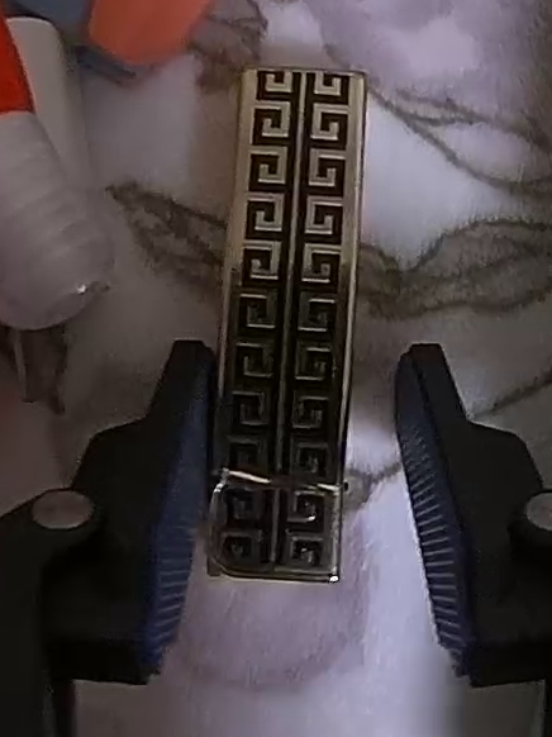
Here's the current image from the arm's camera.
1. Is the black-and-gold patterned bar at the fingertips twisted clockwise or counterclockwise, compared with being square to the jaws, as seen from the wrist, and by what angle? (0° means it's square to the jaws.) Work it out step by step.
Ends: upper (301, 66); lower (273, 581)
Axis, lower to upper (right, down, forward): (0.06, -1.00, -0.03)
Fingers: (0.02, -0.50, 0.86)
Result: 3° clockwise
